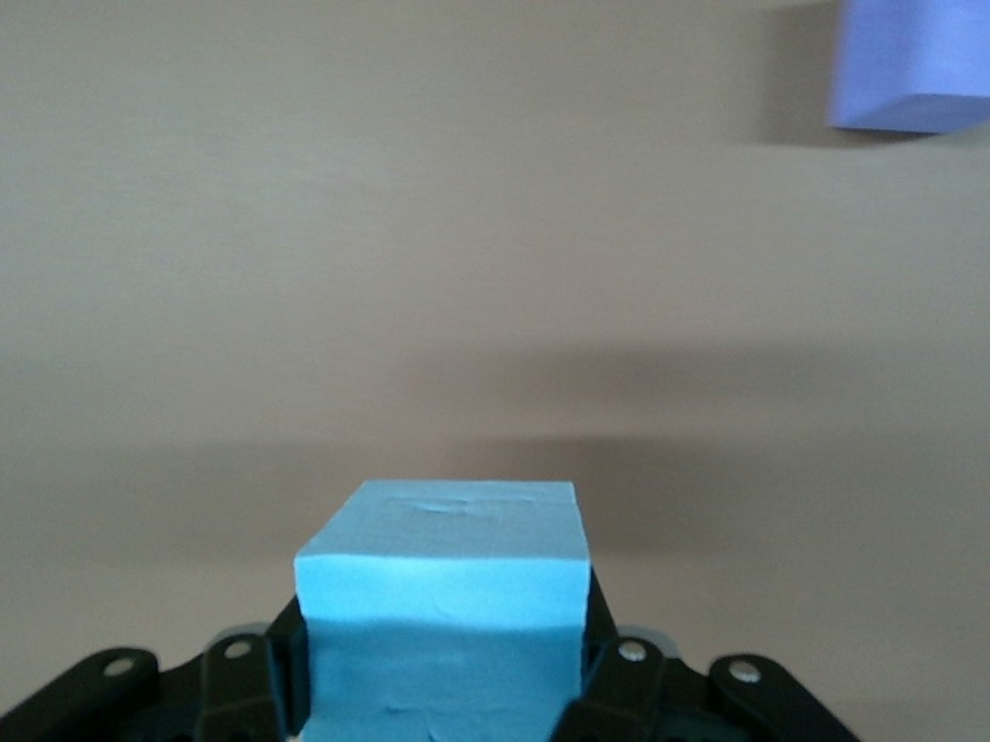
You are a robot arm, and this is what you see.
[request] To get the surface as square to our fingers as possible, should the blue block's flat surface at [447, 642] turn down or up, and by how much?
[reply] Turn it 4 degrees down
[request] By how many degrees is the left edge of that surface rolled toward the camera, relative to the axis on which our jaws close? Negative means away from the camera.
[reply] -2
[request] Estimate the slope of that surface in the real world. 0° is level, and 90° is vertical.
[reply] 8 degrees
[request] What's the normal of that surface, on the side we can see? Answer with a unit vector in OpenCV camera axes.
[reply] x=-0.03, y=0.05, z=-1.00
